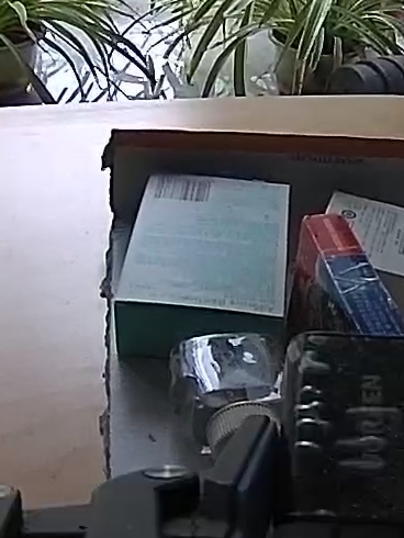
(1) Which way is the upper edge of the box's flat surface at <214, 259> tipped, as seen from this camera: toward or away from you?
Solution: away
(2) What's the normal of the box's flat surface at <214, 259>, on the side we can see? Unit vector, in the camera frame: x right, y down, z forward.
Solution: x=0.03, y=-0.78, z=-0.63
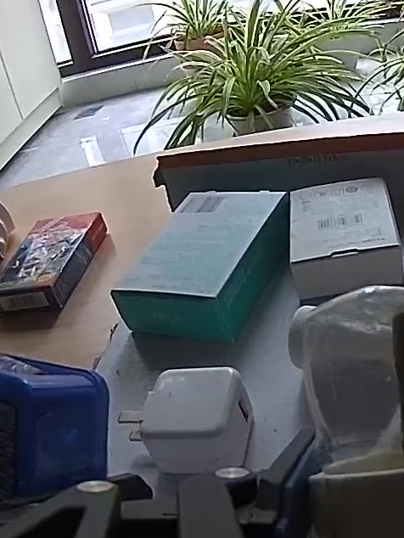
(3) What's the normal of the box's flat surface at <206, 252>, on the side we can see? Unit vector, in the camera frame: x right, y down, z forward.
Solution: x=-0.30, y=-0.79, z=-0.54
